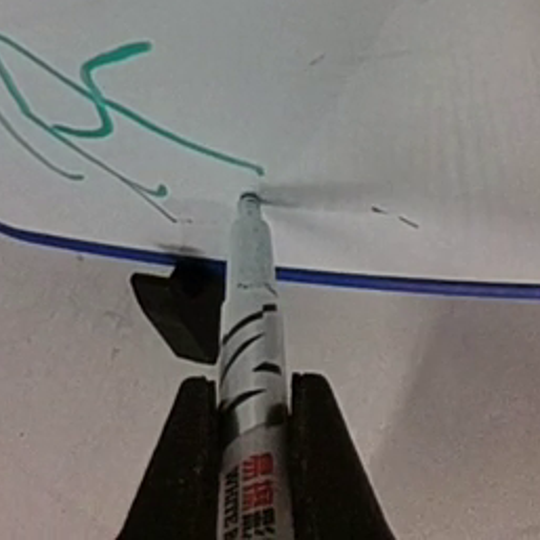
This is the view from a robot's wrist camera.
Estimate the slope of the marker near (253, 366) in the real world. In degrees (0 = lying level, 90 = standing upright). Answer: 42°.
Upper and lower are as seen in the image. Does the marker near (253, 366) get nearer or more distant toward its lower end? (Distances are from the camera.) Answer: Nearer.
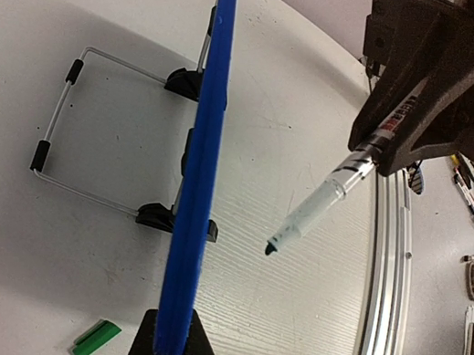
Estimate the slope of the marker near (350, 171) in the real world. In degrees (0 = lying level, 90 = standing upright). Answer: 26°.
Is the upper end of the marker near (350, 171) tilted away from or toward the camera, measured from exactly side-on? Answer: Away.
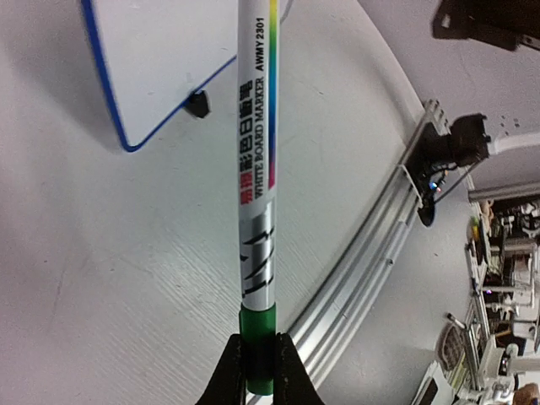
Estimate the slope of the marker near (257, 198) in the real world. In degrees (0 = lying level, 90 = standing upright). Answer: 20°.
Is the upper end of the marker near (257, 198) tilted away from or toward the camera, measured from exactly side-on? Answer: Toward.
